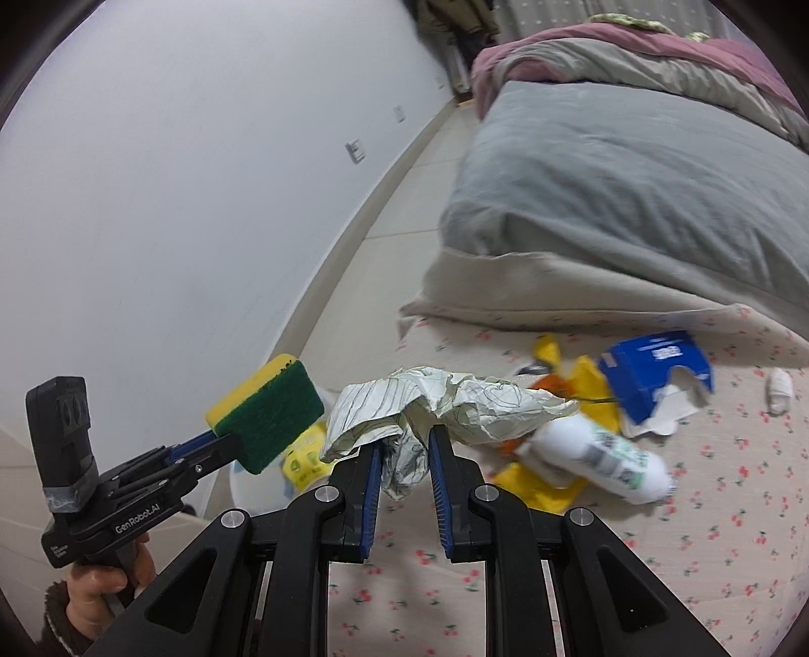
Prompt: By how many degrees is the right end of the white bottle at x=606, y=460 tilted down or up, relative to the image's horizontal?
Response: 26° down

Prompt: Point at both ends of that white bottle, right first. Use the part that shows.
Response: x=674, y=493 and x=536, y=426

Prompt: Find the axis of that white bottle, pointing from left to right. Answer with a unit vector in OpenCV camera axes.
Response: x=0.86, y=0.39, z=-0.34

